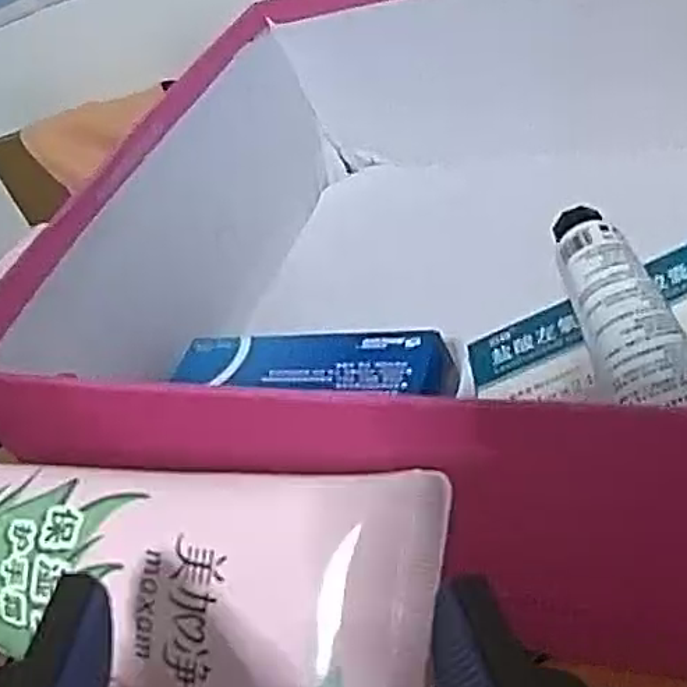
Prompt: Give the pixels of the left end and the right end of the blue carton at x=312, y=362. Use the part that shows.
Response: x=170, y=364 and x=453, y=361

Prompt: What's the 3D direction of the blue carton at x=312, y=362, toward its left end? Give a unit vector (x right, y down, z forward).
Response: (-0.87, 0.02, 0.49)

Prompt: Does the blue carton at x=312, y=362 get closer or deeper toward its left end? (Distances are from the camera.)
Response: Deeper

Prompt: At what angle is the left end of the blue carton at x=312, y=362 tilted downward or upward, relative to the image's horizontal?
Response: 1 degree downward

